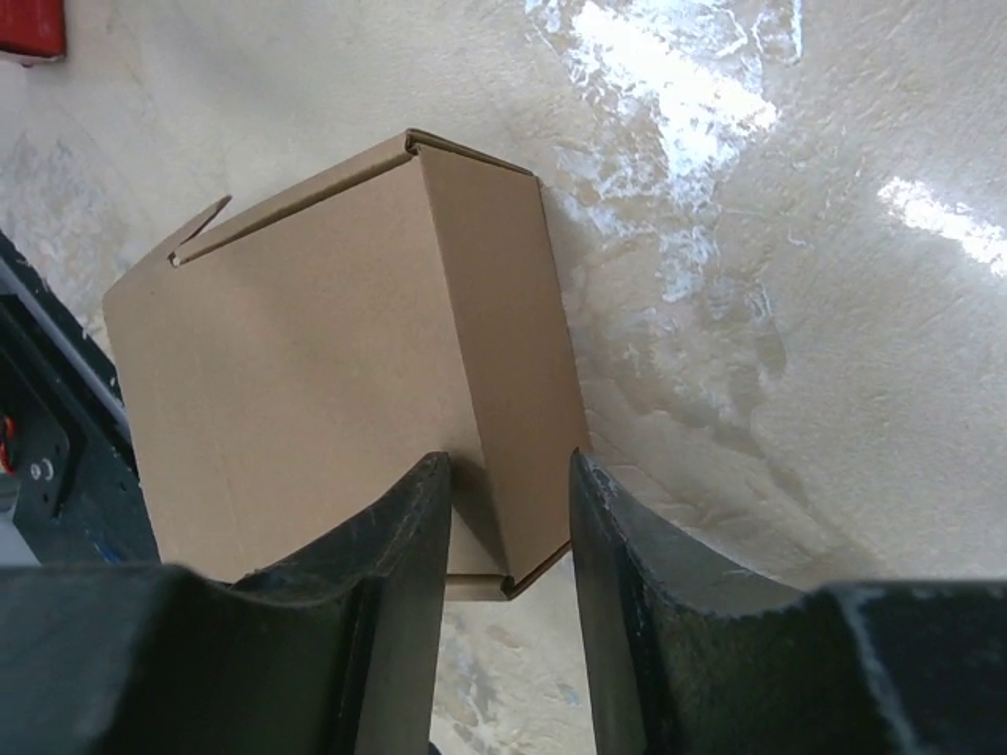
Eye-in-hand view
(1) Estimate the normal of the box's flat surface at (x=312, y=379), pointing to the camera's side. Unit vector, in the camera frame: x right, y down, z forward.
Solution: (-0.53, 0.13, -0.84)
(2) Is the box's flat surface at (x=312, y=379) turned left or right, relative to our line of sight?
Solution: left
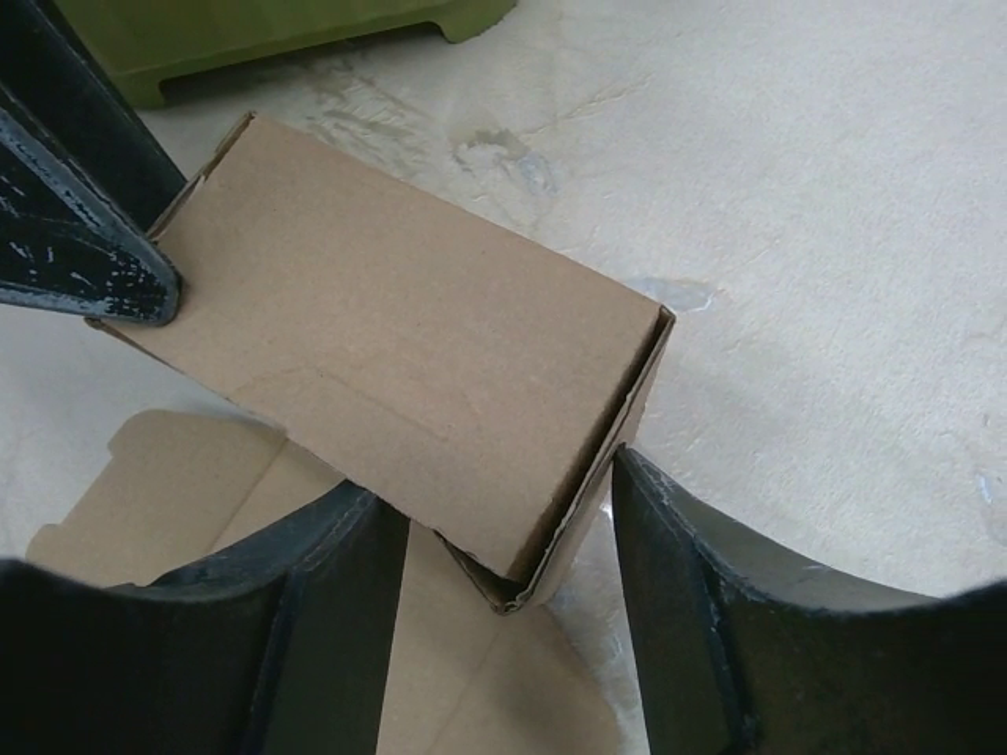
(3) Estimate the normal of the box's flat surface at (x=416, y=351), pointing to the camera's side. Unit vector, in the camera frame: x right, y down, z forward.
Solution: (-0.15, -0.32, -0.93)
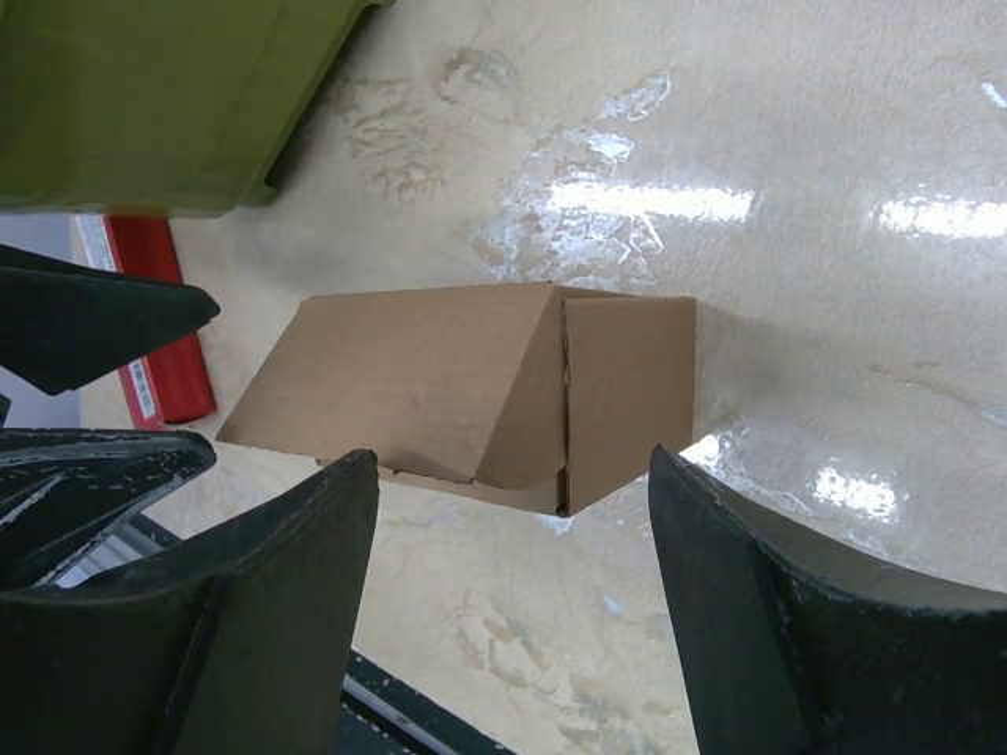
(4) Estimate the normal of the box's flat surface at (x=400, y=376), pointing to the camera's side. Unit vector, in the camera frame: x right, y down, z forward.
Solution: (-0.47, -0.55, -0.69)
